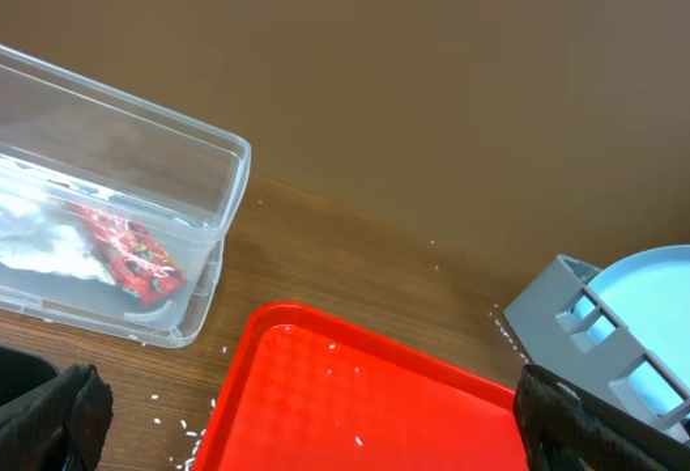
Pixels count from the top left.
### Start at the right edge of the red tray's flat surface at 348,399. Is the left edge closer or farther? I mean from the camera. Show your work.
Normal (right, down, forward): [0.42, -0.79, -0.45]
Result: Closer.

